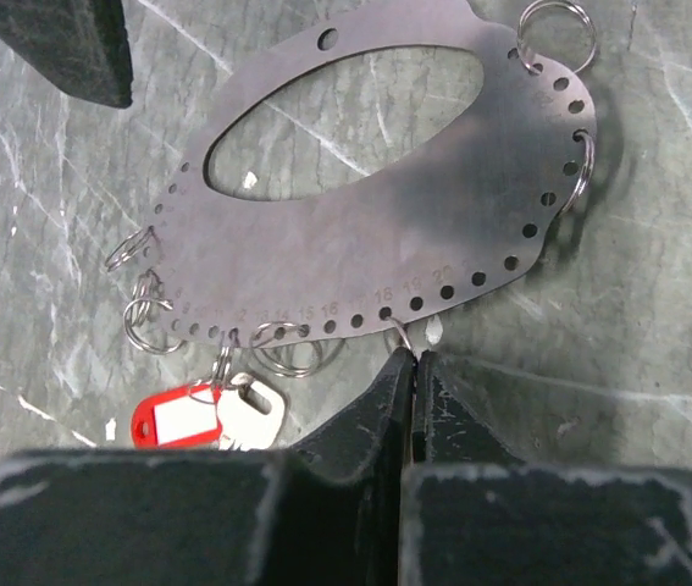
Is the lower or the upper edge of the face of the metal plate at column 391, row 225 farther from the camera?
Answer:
the upper edge
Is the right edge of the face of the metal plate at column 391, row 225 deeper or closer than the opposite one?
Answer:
closer
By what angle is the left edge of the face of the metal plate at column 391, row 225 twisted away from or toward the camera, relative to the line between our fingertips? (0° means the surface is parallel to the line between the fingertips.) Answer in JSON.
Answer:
{"direction": "away", "degrees": 23}
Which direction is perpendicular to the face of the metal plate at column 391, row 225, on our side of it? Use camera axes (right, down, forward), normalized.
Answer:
x=-0.55, y=-0.21, z=-0.81
